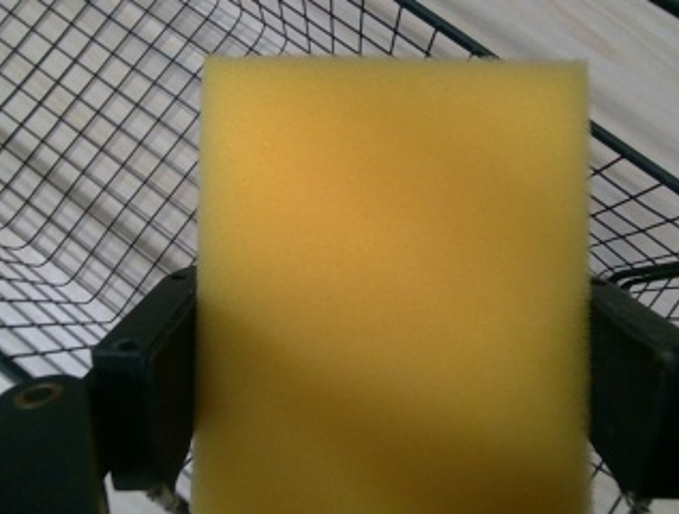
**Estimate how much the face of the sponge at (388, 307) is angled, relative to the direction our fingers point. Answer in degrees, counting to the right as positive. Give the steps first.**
Normal (right, down, forward): x=0.00, y=0.04, z=-1.00
Fingers: x=-0.02, y=-0.29, z=0.96
Result: -1

